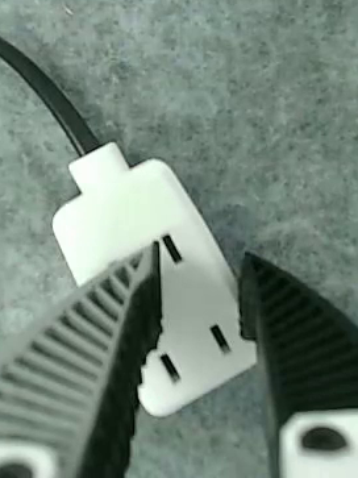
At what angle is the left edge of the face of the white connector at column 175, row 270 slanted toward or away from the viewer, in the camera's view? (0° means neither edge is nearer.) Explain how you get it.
Normal (right, down, forward): x=-0.05, y=0.03, z=-1.00
Result: 3° away.

